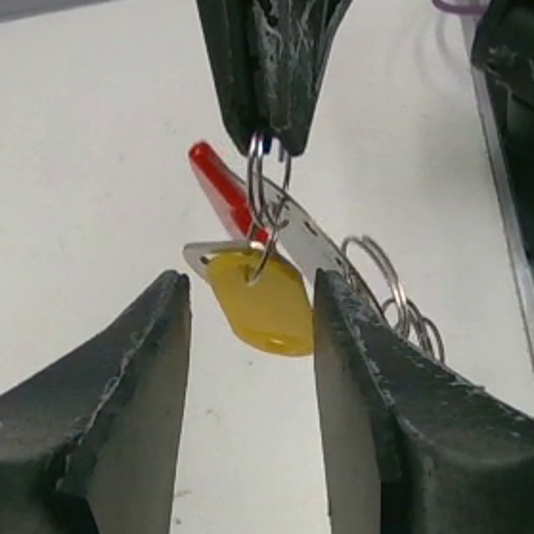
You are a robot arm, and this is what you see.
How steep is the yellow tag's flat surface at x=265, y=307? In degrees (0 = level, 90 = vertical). 73°
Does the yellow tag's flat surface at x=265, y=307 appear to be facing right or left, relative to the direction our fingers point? left
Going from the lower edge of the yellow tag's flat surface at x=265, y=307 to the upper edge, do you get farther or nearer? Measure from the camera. nearer
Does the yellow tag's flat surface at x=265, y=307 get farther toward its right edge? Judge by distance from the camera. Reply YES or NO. NO
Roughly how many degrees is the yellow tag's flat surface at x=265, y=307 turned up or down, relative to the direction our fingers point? 9° up
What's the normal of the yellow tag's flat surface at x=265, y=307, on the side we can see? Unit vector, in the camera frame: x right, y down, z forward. x=-0.15, y=0.72, z=-0.68
